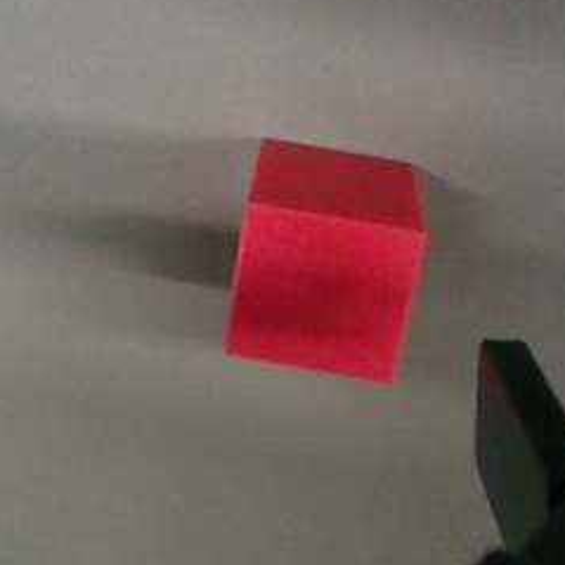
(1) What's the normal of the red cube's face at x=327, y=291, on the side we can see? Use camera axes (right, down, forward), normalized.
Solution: x=-0.10, y=0.49, z=-0.86
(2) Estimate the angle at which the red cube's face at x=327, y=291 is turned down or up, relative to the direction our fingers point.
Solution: 10° down
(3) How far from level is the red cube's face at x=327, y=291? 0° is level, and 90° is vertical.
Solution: 1°
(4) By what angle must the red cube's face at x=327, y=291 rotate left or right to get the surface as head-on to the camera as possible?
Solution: Turn it 4° right
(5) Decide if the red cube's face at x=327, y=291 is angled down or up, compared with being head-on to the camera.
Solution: Down
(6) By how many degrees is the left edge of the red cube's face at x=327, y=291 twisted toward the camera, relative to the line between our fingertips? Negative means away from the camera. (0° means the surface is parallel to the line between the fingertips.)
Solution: -7
